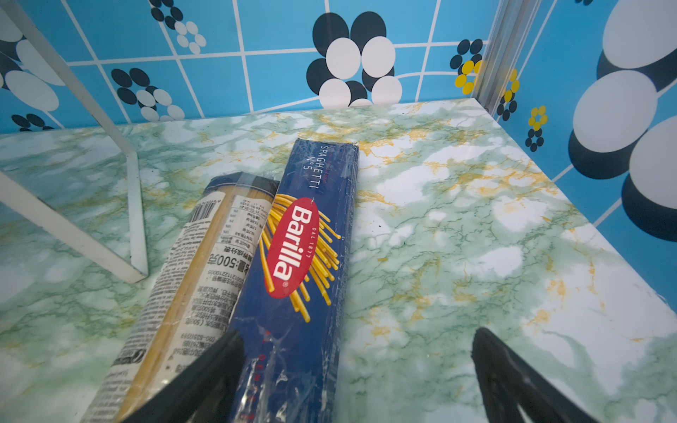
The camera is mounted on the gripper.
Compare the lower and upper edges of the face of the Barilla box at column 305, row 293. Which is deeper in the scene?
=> The upper edge.
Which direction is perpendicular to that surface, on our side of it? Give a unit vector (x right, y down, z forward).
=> x=0.17, y=-0.66, z=-0.73
